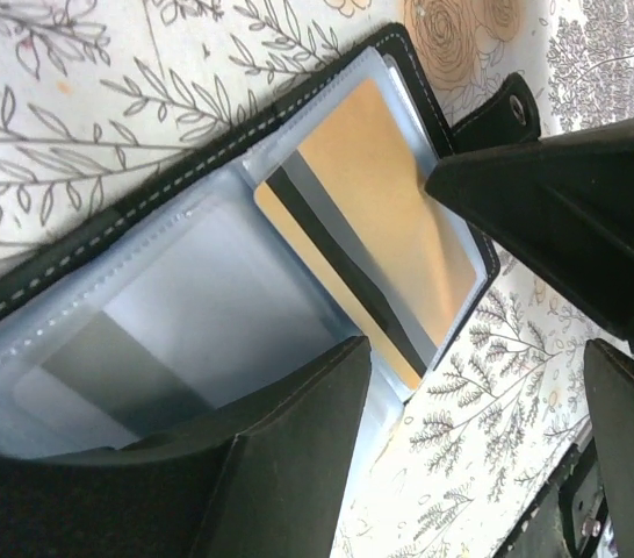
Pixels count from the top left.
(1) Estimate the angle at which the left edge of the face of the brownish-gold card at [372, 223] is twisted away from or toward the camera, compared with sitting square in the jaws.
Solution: toward the camera by 58°
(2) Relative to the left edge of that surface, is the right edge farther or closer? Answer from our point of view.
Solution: farther
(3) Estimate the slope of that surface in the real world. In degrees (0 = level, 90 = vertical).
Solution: 5°
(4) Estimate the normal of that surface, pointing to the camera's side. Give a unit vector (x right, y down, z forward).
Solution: x=0.64, y=0.04, z=-0.77
